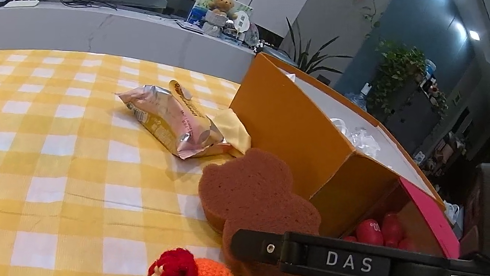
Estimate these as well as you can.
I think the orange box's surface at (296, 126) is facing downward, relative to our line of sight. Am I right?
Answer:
nope
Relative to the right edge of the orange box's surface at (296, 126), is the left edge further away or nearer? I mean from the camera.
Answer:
further away
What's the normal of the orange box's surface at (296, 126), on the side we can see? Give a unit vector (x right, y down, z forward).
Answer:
x=-0.82, y=-0.26, z=-0.52
